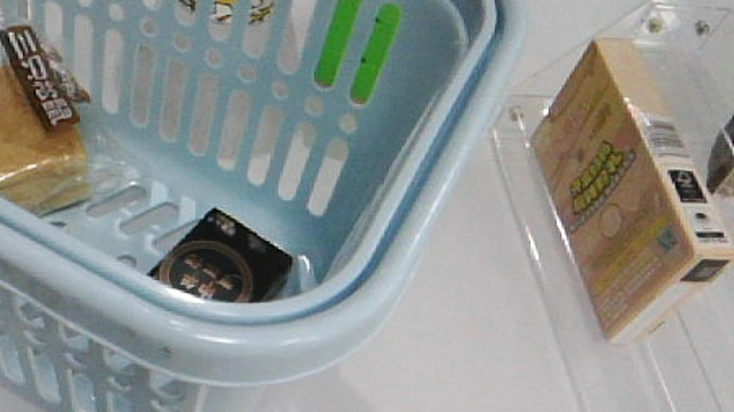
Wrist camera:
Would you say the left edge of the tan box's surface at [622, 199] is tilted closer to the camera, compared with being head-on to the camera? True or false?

false

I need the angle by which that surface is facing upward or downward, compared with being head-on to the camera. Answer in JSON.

{"direction": "up", "degrees": 7}

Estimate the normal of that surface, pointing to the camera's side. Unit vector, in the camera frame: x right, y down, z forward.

(-0.94, -0.05, -0.35)

